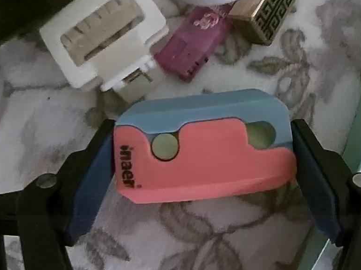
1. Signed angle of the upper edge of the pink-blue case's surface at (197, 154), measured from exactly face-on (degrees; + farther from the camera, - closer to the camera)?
2
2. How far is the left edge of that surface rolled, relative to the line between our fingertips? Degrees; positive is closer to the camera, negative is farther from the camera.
-2
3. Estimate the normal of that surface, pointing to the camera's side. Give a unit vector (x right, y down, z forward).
x=-0.11, y=-0.11, z=-0.99
